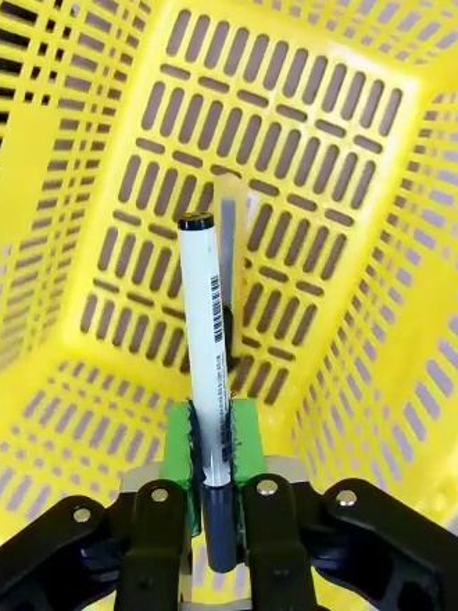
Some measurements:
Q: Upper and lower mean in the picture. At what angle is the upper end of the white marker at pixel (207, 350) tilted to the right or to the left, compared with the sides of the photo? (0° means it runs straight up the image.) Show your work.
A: Ends: upper (194, 213); lower (219, 486)
Result: left by 5°
